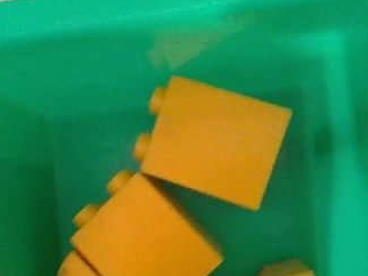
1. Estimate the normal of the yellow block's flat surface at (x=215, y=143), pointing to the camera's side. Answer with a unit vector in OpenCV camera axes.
x=-0.10, y=-0.09, z=-0.99
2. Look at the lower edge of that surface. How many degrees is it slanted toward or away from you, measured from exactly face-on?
toward by 5 degrees
